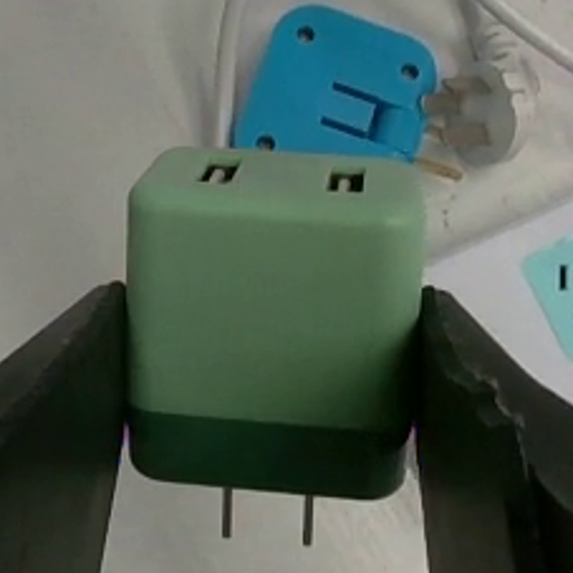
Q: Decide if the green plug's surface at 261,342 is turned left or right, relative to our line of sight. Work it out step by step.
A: Normal (right, down, forward): (-0.10, 0.35, -0.93)
Result: Left
